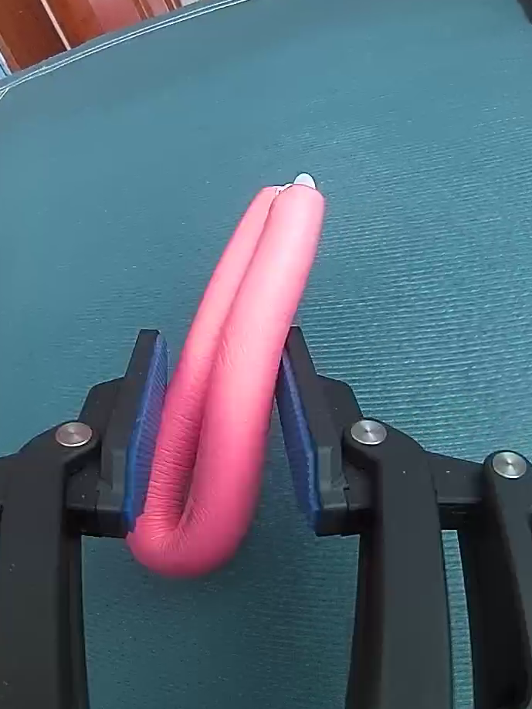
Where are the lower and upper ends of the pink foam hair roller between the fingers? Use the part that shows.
x=168, y=576 and x=286, y=169

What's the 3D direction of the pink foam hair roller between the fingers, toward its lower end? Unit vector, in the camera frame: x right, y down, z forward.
(-0.24, 0.94, -0.24)

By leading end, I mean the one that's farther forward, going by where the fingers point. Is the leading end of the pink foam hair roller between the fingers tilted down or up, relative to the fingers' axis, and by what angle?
Up by 47°

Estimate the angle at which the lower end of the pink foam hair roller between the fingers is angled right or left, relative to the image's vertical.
Left by 16°

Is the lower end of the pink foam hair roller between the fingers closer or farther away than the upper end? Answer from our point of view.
Closer

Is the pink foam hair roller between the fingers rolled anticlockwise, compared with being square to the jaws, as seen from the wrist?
No

